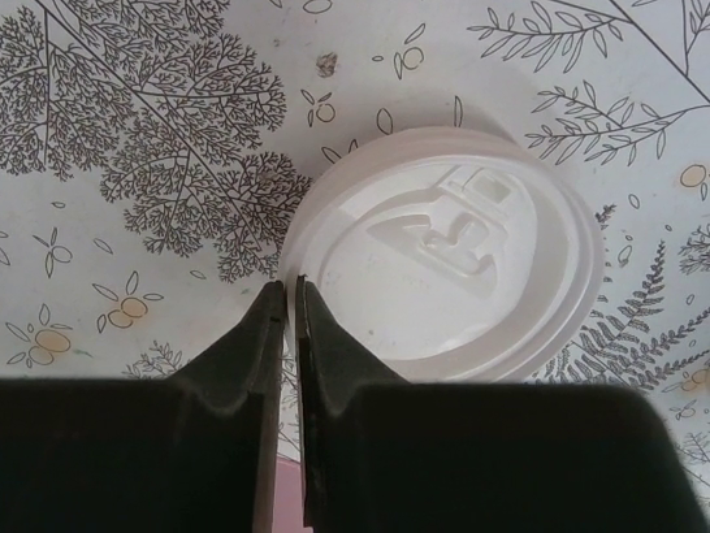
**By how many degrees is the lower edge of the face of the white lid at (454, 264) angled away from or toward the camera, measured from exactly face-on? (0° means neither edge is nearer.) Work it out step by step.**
Normal (right, down, forward): x=0.15, y=0.55, z=-0.82
Result: 35° away

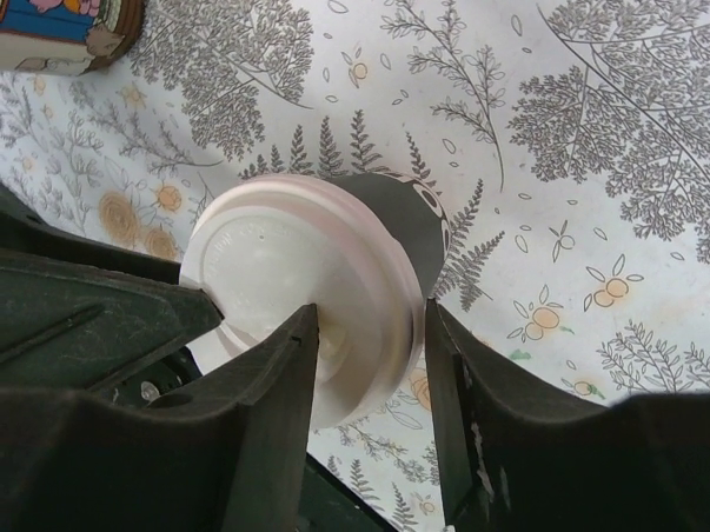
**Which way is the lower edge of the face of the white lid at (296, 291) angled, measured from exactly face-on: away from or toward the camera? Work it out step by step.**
Normal (right, down, forward): x=-0.44, y=0.35, z=-0.82
Result: Away

